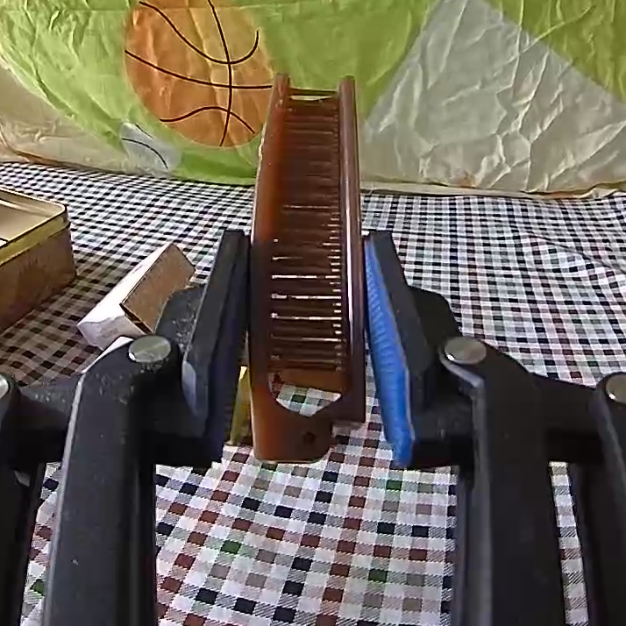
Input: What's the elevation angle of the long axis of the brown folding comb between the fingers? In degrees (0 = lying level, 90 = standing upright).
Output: 41°
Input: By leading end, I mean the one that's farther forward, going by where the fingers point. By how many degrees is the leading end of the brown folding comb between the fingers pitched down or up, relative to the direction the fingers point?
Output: up by 38°
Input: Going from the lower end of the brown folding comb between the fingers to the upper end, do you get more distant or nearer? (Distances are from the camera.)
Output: more distant
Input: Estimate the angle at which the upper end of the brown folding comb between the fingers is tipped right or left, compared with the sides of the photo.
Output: right by 2°
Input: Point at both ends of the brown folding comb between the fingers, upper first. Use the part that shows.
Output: x=316, y=76 and x=301, y=462
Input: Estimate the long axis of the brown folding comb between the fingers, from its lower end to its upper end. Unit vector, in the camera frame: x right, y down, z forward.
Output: (0.03, -0.96, 0.27)
